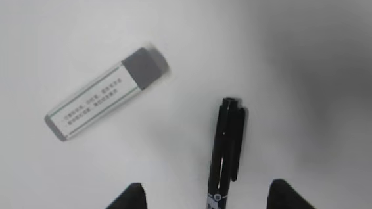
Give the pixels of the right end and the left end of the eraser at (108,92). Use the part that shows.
(160,57) and (51,130)

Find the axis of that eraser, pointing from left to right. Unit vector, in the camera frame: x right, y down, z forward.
[0.83, -0.53, -0.15]

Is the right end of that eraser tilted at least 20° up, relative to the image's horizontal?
yep

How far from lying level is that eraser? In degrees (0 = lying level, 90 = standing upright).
0°

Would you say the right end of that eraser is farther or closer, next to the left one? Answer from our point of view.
closer

